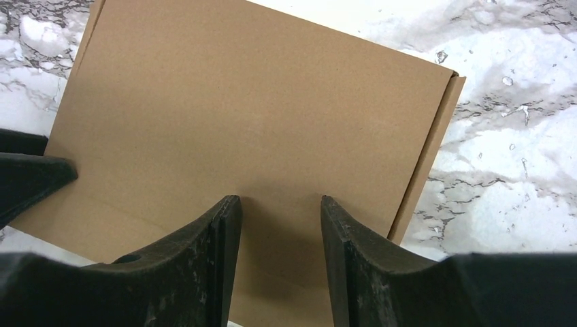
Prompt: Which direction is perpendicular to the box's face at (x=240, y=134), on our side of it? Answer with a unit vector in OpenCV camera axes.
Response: [-0.08, -0.01, -1.00]

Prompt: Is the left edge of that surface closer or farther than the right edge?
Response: farther

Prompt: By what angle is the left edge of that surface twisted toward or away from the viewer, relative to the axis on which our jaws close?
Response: 4 deg away

